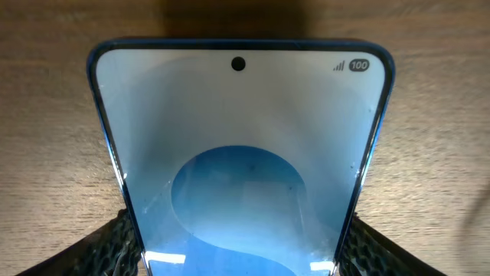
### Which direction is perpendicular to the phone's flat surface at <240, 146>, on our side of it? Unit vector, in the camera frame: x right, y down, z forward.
[-0.02, 0.44, -0.90]

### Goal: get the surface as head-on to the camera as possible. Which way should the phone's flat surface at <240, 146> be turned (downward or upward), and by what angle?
turn it up by 28 degrees

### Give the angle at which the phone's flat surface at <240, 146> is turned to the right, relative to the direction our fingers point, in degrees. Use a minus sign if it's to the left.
-1

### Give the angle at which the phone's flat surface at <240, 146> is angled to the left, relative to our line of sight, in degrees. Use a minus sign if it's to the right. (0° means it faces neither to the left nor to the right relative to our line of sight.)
3

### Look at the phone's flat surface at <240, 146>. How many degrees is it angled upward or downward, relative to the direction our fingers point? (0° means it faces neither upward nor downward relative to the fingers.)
0 degrees

